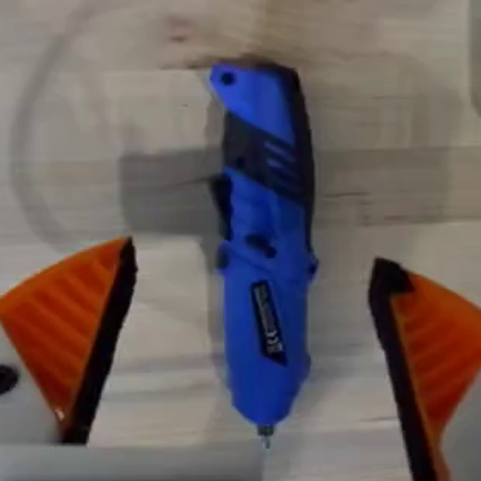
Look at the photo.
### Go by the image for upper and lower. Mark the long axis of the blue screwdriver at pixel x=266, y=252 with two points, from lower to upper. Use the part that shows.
x=270, y=446 and x=262, y=61

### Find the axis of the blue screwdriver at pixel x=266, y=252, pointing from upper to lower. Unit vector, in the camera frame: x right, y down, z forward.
[0.03, 0.96, 0.26]

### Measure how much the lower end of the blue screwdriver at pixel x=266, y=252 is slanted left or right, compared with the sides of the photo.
1° right

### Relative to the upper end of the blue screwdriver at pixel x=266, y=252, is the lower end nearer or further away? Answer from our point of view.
further away

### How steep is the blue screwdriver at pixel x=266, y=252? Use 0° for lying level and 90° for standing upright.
4°

